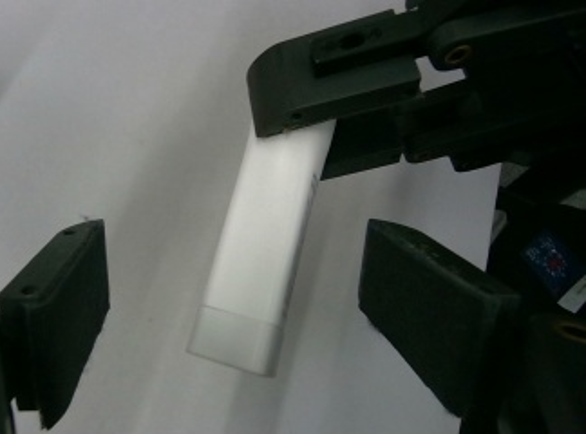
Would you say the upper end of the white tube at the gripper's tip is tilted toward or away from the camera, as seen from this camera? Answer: away from the camera
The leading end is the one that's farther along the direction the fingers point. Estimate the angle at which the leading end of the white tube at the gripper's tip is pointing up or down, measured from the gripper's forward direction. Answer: 57° up
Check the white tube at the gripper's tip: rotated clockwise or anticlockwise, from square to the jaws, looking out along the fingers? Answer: clockwise
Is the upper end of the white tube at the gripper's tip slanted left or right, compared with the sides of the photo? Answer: right
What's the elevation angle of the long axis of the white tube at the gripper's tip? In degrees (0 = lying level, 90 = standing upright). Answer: 5°
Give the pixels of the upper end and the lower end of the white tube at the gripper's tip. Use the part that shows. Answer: (x=297, y=113) and (x=227, y=364)
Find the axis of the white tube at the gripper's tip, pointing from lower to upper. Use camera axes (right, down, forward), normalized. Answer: [0.23, -0.92, 0.32]
